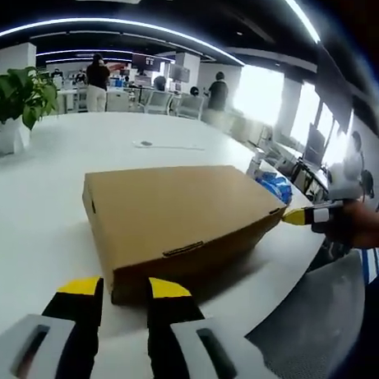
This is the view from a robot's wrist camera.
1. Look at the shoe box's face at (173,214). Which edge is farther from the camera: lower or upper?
The upper edge
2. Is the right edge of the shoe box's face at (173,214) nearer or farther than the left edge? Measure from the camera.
Farther
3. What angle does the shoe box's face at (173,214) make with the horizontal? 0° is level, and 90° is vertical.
3°
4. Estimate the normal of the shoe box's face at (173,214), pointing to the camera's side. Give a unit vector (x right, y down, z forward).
x=0.30, y=-0.82, z=-0.49
